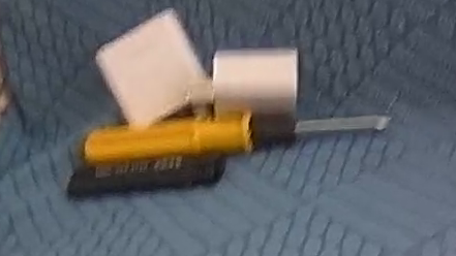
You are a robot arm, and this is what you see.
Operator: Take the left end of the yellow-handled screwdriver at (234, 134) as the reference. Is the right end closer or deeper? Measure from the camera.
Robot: Closer
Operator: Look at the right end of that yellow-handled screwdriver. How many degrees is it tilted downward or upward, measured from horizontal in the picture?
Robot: Up by 5°
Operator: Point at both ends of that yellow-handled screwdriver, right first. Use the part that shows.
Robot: (389, 122) and (80, 150)
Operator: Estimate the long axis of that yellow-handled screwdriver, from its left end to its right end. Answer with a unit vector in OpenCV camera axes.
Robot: x=0.98, y=-0.08, z=-0.18
